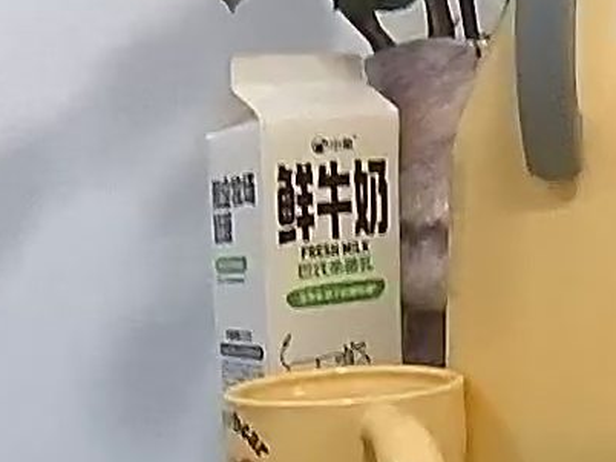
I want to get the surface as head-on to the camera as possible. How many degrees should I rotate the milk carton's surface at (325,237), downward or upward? Turn it 3° downward
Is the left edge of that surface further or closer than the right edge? Closer
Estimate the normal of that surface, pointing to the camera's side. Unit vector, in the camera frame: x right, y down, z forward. (0.40, -0.05, -0.91)
